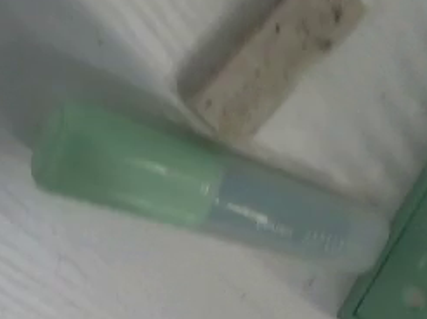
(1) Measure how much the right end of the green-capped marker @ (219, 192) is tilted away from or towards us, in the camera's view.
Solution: 36 deg away
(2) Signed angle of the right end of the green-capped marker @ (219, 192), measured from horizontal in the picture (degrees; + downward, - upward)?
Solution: 18
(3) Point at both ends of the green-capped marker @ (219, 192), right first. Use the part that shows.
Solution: (383, 246) and (38, 132)
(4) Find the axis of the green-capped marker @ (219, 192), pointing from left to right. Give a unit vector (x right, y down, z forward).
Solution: x=0.80, y=0.28, z=0.53
